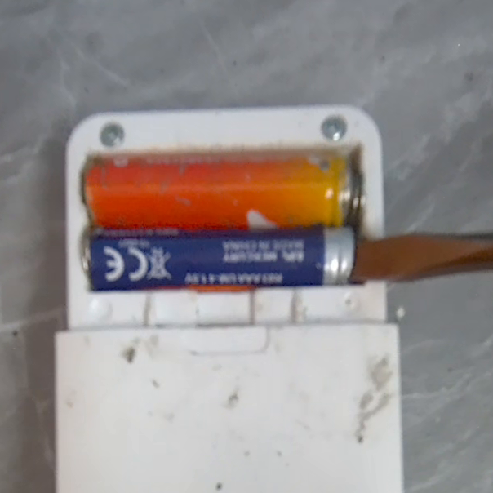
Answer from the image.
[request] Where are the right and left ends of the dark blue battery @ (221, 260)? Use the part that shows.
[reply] (353, 257) and (88, 263)
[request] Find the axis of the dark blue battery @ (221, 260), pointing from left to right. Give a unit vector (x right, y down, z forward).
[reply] [1.00, -0.02, -0.02]
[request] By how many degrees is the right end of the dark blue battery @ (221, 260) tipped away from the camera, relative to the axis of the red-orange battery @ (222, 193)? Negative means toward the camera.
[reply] 0
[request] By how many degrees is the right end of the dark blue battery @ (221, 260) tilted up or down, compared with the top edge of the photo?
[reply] 1° up
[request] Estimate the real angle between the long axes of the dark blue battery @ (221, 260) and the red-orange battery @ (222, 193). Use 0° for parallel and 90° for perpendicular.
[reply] 2°
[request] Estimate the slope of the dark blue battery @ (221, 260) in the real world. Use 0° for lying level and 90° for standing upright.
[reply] 1°
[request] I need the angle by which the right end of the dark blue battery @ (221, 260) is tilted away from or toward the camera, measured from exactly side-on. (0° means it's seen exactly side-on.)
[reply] 4° toward
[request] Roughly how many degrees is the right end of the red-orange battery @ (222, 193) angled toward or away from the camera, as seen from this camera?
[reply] 3° toward
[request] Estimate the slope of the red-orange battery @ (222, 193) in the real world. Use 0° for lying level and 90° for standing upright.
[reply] 2°
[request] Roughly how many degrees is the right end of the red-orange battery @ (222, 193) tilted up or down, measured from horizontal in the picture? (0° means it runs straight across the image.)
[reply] 0°
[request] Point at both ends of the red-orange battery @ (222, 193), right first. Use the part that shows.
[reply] (359, 194) and (83, 192)
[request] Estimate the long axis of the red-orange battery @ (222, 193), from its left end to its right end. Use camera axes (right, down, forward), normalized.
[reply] [1.00, 0.01, -0.02]
